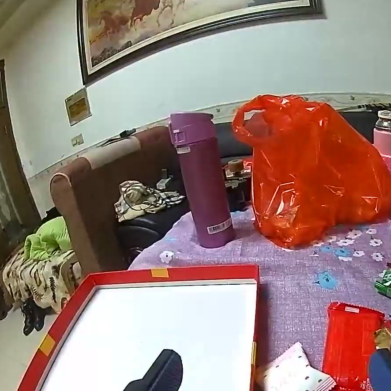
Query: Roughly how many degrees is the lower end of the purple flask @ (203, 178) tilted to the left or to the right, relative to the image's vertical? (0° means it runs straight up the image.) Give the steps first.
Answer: Ends: lower (218, 247); upper (189, 109)
Result: 12° right
